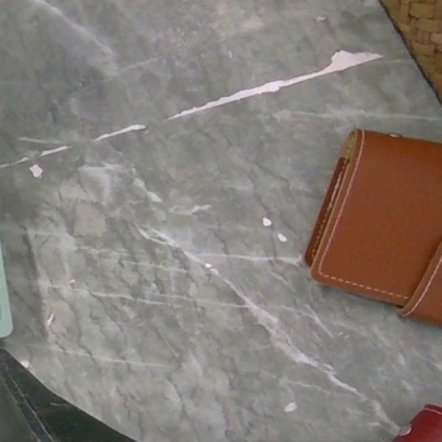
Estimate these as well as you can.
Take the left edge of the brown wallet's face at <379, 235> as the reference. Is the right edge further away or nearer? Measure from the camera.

Further away

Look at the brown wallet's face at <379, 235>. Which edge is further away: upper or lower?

The upper edge

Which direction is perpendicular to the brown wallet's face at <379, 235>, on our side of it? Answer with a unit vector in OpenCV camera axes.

x=0.20, y=-0.21, z=-0.96

